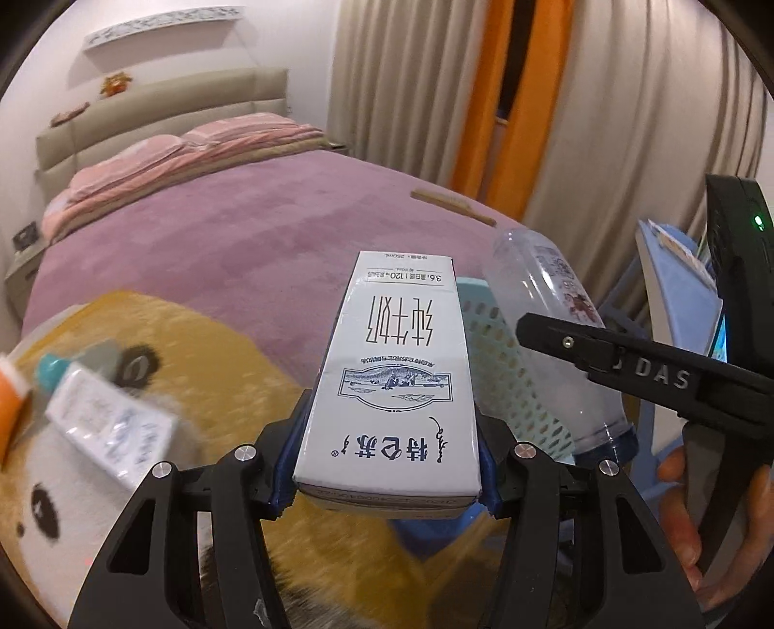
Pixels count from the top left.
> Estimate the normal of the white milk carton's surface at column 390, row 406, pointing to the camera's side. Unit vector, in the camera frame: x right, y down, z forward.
[-0.02, -0.75, -0.66]
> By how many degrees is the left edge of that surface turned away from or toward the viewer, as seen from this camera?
1 degree away from the viewer.
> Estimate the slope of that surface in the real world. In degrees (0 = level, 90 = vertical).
8 degrees.
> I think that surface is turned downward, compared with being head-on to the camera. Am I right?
Nope.
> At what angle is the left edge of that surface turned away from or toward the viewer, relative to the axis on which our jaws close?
2 degrees away from the viewer.
